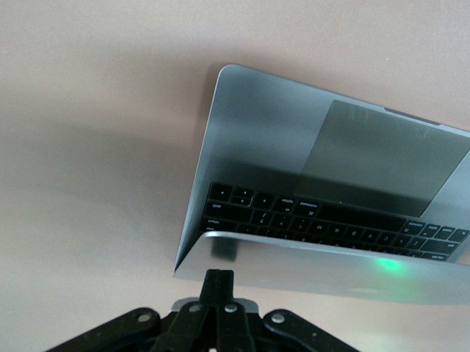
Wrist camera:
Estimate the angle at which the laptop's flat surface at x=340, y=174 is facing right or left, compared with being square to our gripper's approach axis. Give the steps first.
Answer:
Normal (right, down, forward): (0.08, 0.50, -0.86)
Fingers: (0.01, -0.08, 1.00)
Result: 5° right
